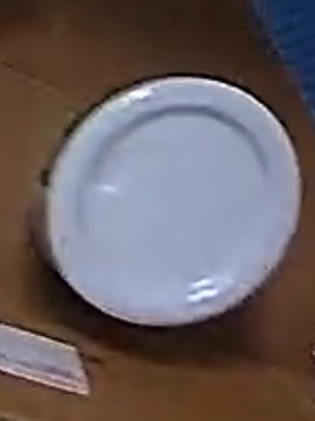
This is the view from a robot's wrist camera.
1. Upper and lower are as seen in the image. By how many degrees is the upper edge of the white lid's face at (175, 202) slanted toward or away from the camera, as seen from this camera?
Toward by 8 deg
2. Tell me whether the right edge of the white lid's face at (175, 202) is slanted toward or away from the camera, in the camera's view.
Away
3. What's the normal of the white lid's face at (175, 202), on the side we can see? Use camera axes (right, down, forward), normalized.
x=0.16, y=0.14, z=-0.98
